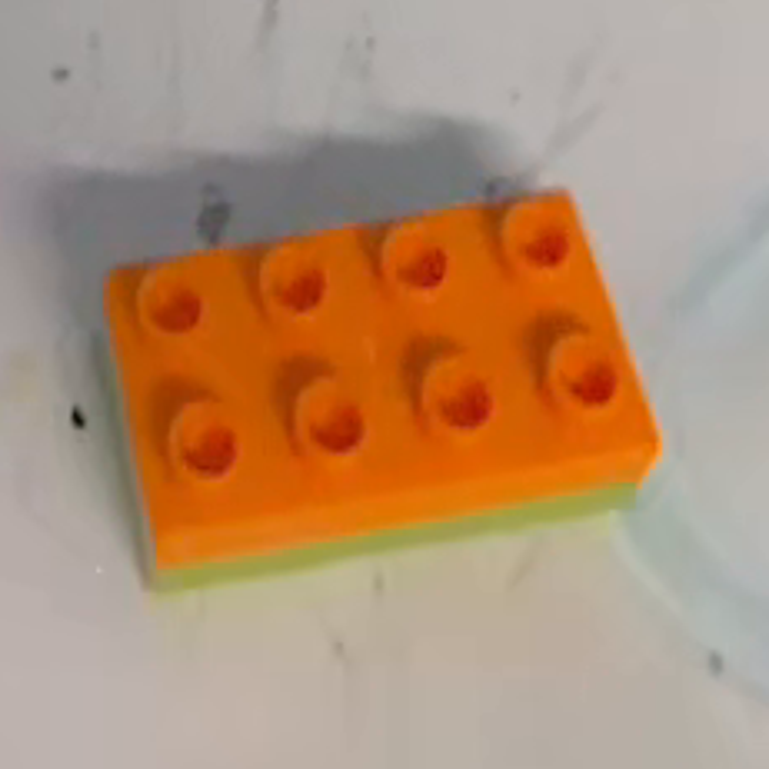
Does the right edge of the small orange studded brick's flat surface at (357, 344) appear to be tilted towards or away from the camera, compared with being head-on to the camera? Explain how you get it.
Normal (right, down, forward): x=0.14, y=-0.33, z=-0.93
Result: away from the camera

